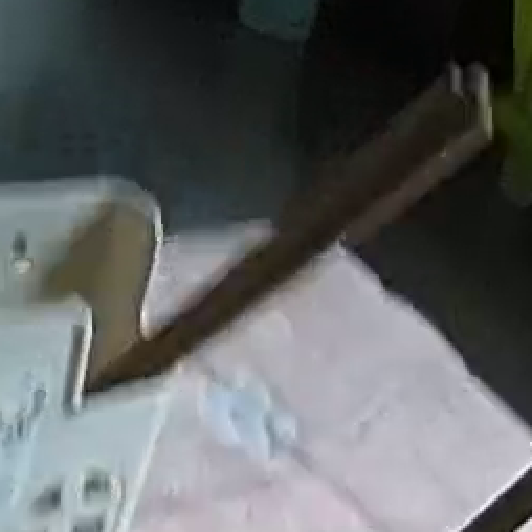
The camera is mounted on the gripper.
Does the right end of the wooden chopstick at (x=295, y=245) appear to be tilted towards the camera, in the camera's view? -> Yes.
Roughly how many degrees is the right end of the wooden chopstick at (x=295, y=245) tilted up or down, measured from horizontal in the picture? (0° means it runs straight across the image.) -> Up by 38°.
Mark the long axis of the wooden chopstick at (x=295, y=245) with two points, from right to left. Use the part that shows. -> (x=492, y=86) and (x=93, y=398)
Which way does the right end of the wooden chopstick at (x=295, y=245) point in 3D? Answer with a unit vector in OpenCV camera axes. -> x=0.75, y=-0.57, z=-0.35
